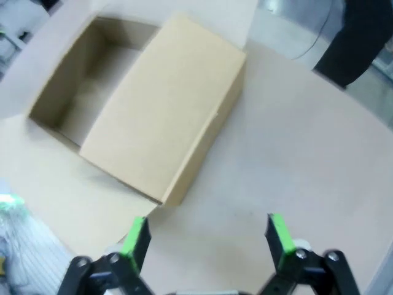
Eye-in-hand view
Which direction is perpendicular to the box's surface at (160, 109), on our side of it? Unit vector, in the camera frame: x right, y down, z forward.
(0.16, -0.06, -0.98)
